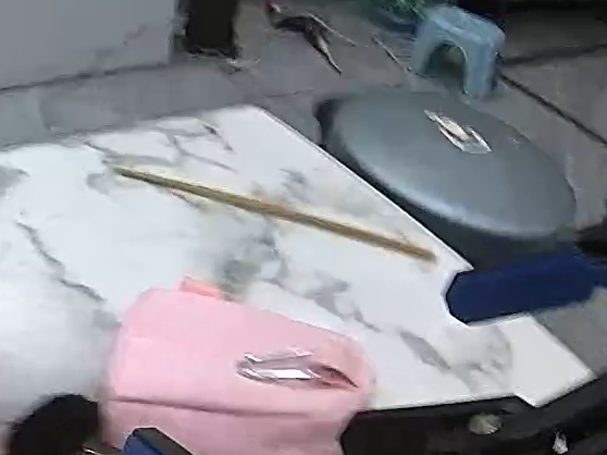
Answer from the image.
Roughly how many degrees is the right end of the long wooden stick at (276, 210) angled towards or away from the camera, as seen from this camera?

0 degrees

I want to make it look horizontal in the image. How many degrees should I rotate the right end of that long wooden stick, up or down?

turn it 15 degrees up

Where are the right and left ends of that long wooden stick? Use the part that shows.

(436, 256) and (113, 167)

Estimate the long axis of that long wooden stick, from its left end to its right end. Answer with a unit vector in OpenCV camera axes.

x=0.97, y=0.26, z=0.04

